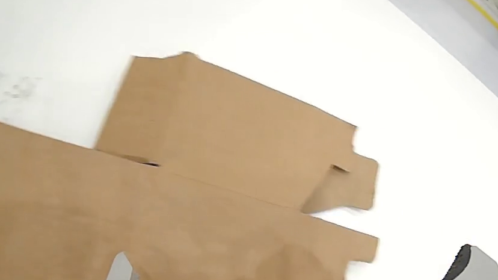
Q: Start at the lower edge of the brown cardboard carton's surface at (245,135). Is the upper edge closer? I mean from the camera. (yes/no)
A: no
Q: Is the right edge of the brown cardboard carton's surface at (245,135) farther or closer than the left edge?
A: farther
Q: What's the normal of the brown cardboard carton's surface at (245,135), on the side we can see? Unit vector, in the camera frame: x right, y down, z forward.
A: (0.22, -0.48, -0.85)
